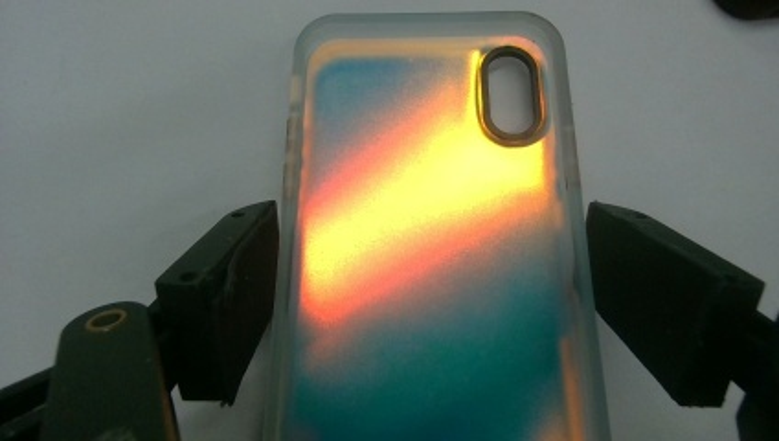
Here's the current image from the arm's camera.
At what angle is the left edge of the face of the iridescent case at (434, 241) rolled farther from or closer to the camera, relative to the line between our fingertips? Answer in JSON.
{"direction": "farther", "degrees": 1}
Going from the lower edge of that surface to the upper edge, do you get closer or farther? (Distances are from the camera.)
farther
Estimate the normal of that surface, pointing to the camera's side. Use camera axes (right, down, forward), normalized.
x=-0.03, y=-0.26, z=-0.97
